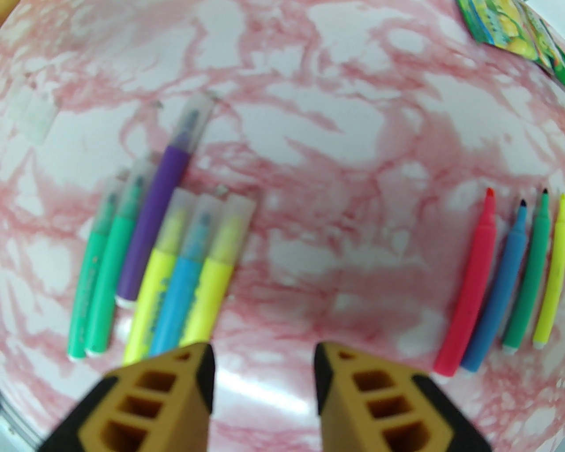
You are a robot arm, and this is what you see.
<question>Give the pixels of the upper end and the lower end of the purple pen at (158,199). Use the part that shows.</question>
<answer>(207,94) and (121,306)</answer>
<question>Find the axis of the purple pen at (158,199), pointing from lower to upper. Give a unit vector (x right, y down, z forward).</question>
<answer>(0.34, -0.93, 0.11)</answer>
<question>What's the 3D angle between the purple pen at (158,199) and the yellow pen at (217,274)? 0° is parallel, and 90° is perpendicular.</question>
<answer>2 degrees</answer>
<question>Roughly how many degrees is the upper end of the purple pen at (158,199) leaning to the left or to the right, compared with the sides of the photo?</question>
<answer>22 degrees to the right</answer>
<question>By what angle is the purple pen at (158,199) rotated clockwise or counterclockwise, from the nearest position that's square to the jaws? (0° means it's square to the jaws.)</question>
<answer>25 degrees clockwise</answer>
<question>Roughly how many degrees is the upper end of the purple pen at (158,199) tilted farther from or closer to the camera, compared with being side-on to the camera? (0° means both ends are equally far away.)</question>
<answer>3 degrees farther from the camera</answer>
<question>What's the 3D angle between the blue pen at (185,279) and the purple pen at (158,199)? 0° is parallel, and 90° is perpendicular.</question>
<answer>2 degrees</answer>
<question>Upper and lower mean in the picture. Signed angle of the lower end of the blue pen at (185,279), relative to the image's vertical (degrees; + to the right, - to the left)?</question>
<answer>-18</answer>
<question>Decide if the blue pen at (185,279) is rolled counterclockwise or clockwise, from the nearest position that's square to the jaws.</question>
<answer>clockwise</answer>
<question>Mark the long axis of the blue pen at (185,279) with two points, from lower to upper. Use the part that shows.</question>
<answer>(160,360) and (214,196)</answer>
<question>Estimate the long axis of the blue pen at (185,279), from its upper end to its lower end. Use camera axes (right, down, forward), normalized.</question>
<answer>(-0.32, 0.94, -0.10)</answer>
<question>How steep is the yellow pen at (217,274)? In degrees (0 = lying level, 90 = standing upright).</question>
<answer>4 degrees</answer>
